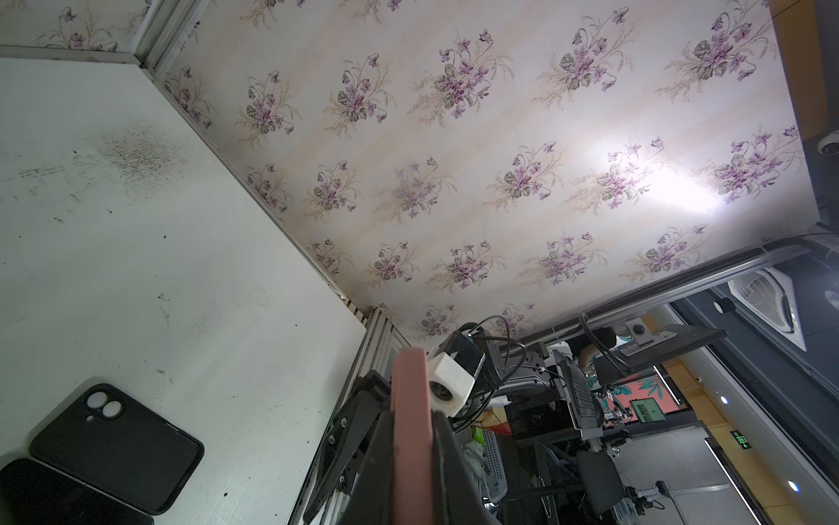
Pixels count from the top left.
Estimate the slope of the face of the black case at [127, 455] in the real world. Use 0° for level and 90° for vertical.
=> 0°
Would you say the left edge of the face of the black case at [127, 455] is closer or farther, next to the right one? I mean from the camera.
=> closer
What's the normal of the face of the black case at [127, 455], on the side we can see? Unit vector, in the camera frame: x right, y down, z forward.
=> [0.81, -0.45, -0.38]
